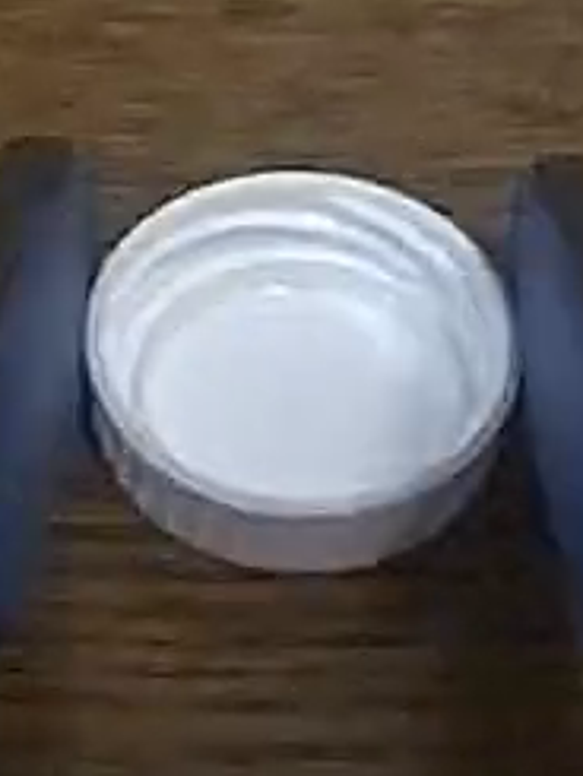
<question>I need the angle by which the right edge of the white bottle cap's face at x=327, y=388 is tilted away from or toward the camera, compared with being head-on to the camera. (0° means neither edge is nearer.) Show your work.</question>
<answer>Normal (right, down, forward): (-0.02, -0.31, -0.95)
Result: 0°</answer>
